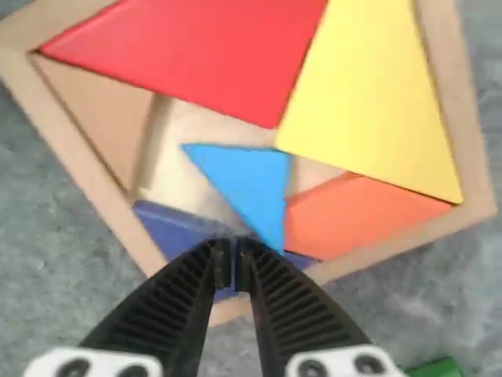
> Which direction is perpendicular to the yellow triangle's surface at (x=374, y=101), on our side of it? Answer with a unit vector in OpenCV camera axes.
x=0.03, y=0.40, z=-0.92
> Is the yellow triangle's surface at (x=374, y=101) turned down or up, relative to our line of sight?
down
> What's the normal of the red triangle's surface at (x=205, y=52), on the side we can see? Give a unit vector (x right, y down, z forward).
x=0.02, y=0.39, z=-0.92
